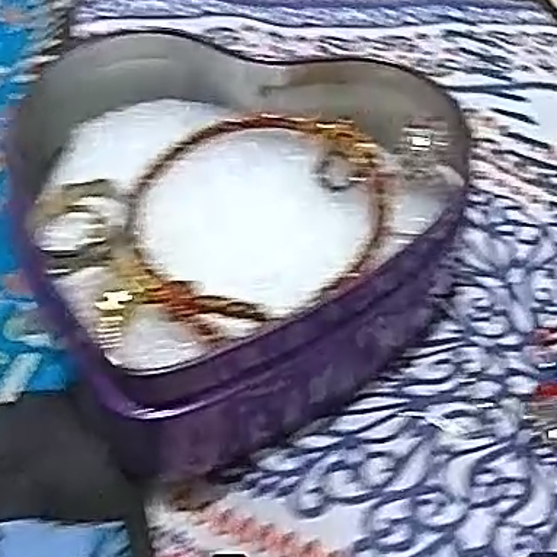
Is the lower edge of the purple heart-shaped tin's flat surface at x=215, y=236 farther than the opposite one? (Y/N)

N

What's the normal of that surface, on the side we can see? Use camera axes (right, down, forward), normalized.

[-0.01, -0.68, -0.73]

